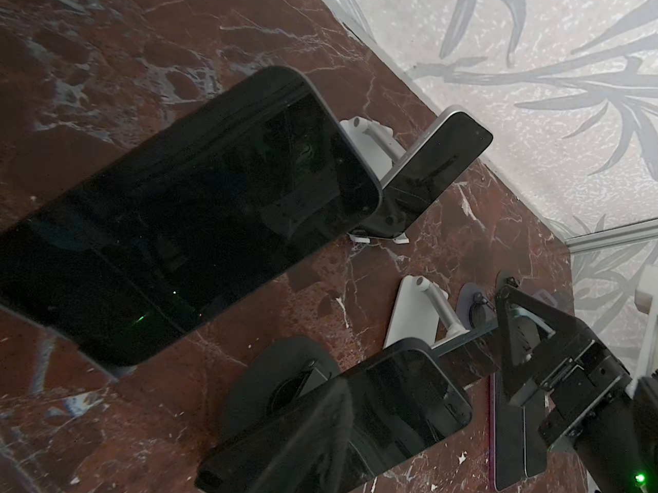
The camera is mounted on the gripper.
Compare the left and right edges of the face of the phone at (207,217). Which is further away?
left
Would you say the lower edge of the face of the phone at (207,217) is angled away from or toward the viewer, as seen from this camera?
away
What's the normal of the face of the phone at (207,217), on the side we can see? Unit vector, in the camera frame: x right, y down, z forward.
[-0.15, 0.46, -0.88]
